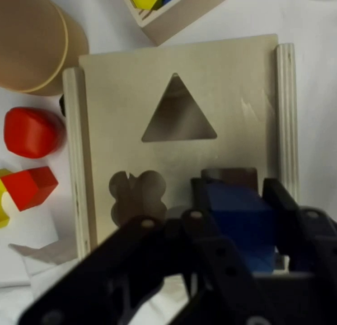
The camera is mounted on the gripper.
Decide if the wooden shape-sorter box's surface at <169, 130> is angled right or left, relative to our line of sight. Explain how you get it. Normal (right, down, forward): x=-0.18, y=0.09, z=-0.98
Result: left
